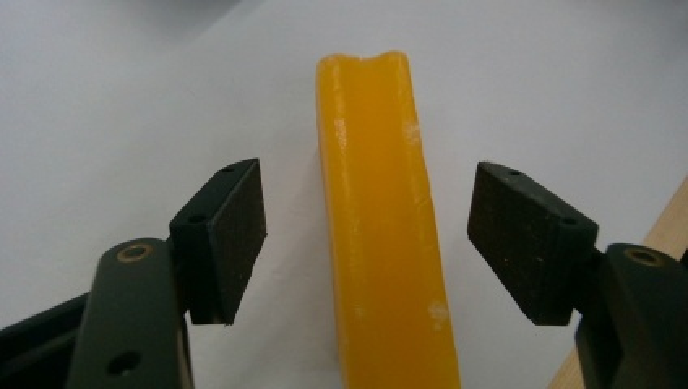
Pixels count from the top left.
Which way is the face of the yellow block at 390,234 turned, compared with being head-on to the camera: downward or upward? upward
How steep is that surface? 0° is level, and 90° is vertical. 2 degrees
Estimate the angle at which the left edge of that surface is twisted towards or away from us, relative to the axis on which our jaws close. 4 degrees towards us
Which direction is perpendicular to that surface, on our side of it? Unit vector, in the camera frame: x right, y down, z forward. x=0.06, y=-0.28, z=-0.96
